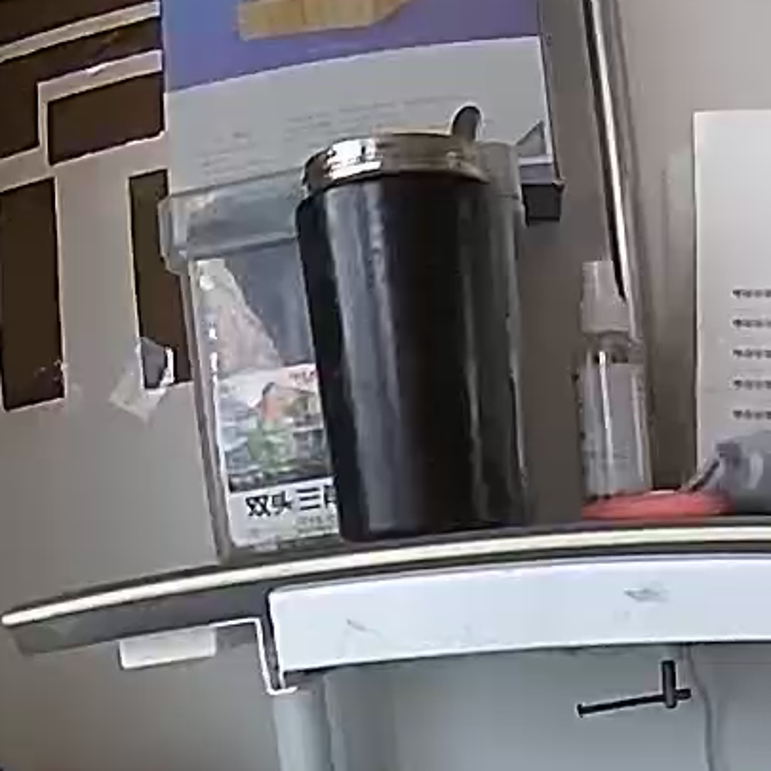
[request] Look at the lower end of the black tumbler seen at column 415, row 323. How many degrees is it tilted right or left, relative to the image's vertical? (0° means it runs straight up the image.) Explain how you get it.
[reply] Ends: lower column 428, row 539; upper column 405, row 112
Result: 3° right
